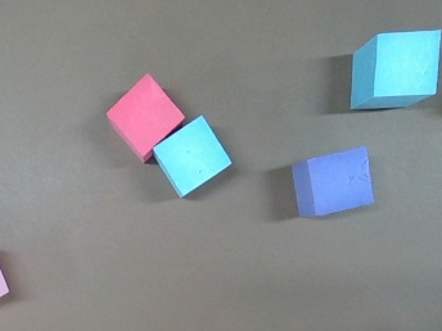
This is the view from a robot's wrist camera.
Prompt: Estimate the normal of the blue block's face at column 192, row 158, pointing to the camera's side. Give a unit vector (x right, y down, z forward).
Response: x=0.14, y=-0.10, z=-0.98

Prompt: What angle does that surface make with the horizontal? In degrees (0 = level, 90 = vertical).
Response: 0°

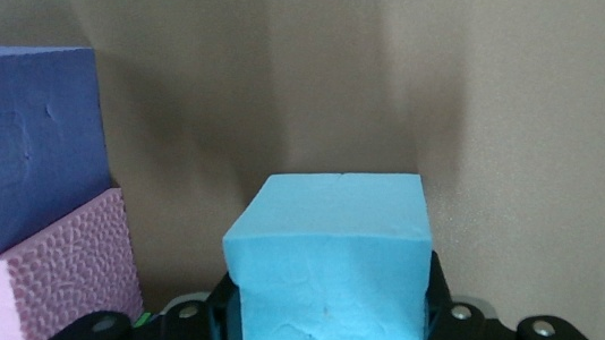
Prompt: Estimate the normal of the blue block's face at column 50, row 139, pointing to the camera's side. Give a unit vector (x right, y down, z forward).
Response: x=0.98, y=0.01, z=-0.18

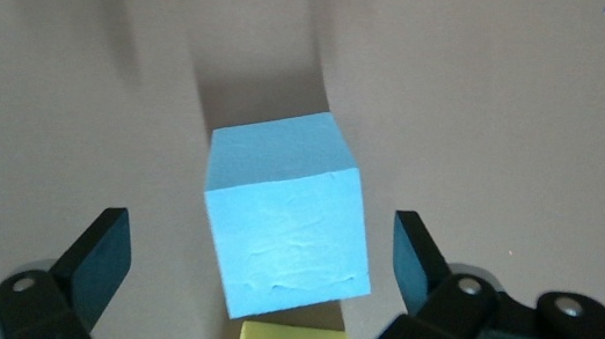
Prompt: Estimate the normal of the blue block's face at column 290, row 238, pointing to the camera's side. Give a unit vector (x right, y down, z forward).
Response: x=0.12, y=0.48, z=-0.87

